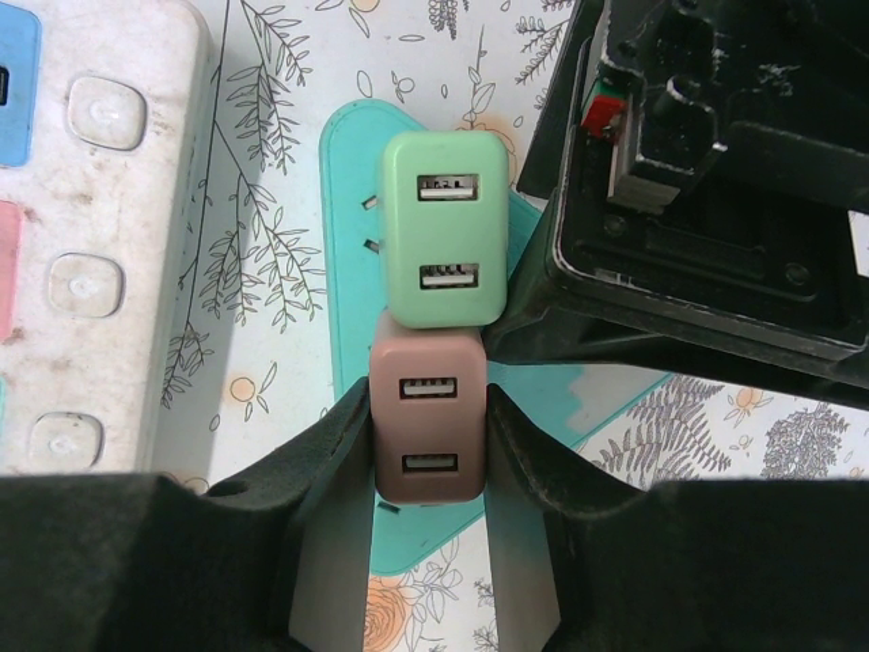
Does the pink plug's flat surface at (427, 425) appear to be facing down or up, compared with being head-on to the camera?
down
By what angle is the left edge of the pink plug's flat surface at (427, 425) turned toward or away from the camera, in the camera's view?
toward by 2 degrees
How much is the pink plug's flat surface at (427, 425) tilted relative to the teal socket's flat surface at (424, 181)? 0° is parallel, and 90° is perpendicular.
5 degrees
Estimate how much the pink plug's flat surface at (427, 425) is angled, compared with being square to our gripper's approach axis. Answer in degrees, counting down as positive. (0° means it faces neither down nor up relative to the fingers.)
-37
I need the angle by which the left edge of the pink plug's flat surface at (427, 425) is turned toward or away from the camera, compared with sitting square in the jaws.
toward by 3 degrees
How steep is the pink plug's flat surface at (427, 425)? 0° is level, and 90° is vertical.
17 degrees
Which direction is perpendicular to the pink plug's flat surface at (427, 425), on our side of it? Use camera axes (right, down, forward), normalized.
[0.04, 0.22, -0.97]
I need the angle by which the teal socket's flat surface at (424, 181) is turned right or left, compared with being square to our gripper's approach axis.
right by 8 degrees
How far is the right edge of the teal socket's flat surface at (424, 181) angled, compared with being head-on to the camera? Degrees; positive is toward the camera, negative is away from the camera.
-5
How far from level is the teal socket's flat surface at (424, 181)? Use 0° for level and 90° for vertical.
14 degrees
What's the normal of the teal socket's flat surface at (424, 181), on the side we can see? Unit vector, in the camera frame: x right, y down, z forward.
[0.10, 0.28, -0.95]
